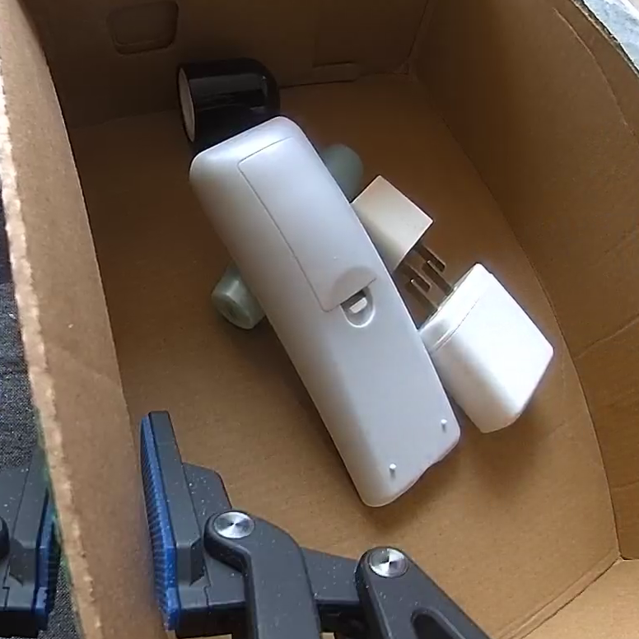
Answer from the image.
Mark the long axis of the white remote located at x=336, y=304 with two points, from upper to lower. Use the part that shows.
x=233, y=131 and x=419, y=487
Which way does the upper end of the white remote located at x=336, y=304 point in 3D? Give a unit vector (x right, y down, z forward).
[-0.48, -0.87, -0.15]
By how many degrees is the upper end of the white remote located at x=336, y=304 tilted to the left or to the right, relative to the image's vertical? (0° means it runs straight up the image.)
28° left.
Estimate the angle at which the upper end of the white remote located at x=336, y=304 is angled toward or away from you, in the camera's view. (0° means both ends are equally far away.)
9° toward.
